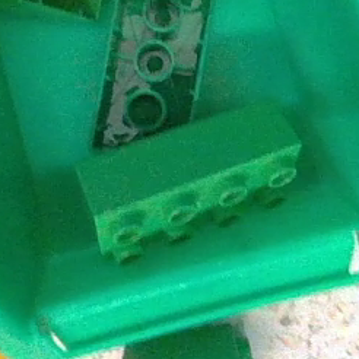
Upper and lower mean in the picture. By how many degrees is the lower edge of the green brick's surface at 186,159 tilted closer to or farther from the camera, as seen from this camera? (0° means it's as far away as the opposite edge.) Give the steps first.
Normal (right, down, forward): [-0.03, -0.53, -0.85]
Result: closer to the camera by 34 deg
